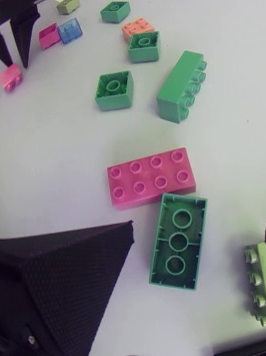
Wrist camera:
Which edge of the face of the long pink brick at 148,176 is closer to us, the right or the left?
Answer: The right edge
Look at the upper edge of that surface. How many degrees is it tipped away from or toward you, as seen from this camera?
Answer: Away from me by 21 degrees
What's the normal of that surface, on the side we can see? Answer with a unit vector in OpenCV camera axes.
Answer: (-0.25, -0.35, -0.90)
